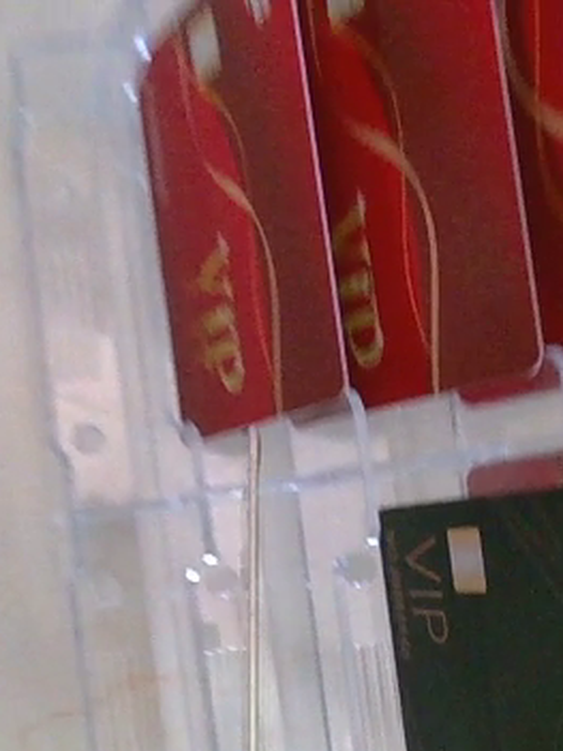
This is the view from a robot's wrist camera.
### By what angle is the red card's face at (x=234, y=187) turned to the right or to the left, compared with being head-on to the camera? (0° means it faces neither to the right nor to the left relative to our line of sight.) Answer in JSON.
{"direction": "left", "degrees": 46}

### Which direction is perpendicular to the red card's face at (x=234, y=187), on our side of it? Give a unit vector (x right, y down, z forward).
[-0.67, 0.02, -0.74]

